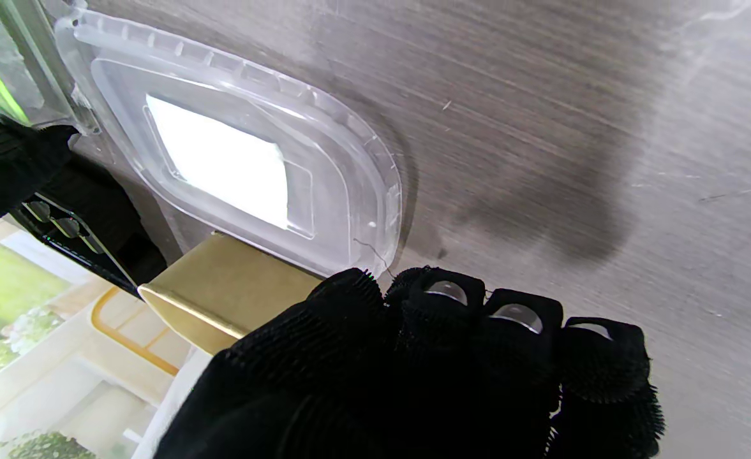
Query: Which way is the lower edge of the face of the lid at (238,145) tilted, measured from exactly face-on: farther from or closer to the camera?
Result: farther
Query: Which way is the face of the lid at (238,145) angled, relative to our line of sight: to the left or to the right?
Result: left
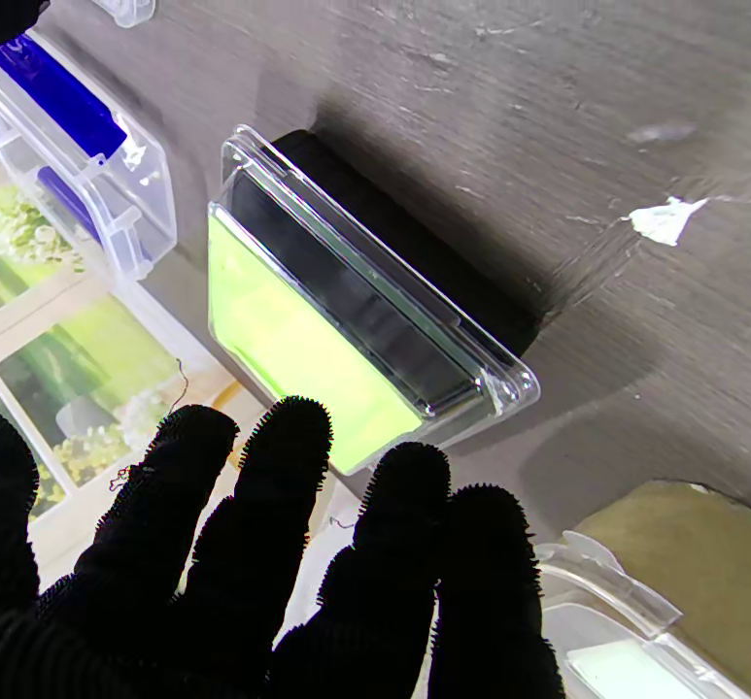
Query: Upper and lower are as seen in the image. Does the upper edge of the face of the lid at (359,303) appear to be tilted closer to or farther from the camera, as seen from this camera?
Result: closer
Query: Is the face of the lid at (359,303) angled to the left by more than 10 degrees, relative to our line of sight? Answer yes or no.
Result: yes
